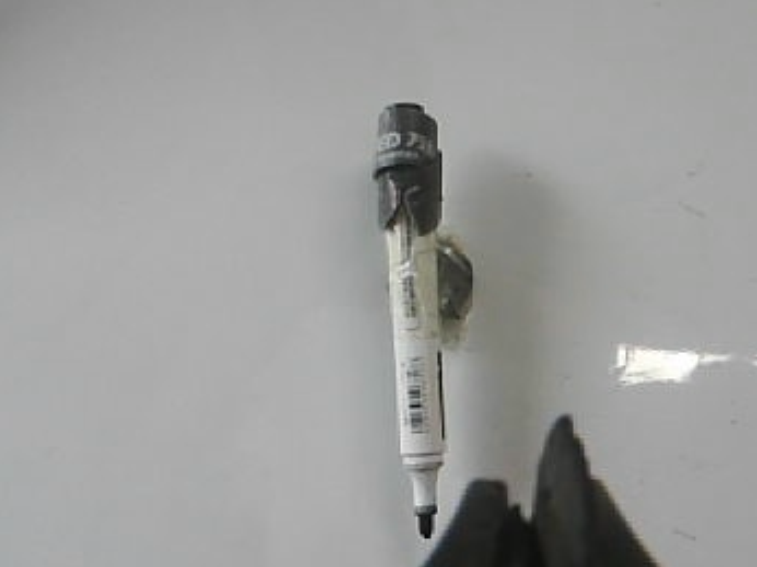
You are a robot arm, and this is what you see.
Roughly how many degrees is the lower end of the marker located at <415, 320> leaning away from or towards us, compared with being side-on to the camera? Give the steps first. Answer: Ends: lower <424, 537>; upper <406, 103>
Axis, upper to lower (right, down, forward): [0.04, 1.00, -0.07]
Result: Towards us by 2 degrees
